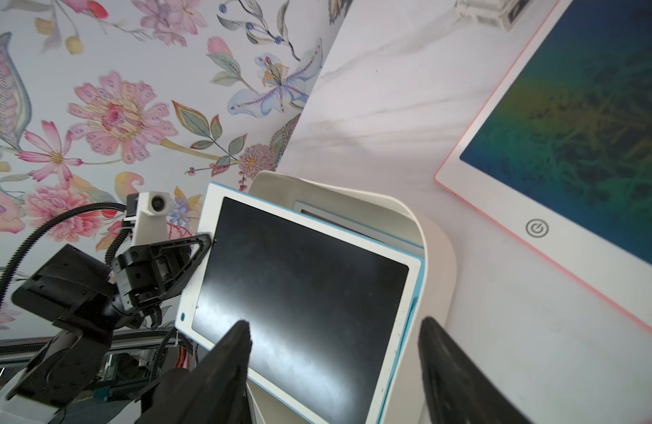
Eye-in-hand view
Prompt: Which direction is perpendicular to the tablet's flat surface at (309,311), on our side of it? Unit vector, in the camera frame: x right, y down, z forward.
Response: x=-0.41, y=-0.02, z=-0.91

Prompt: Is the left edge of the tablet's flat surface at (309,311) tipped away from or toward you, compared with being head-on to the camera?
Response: Away.

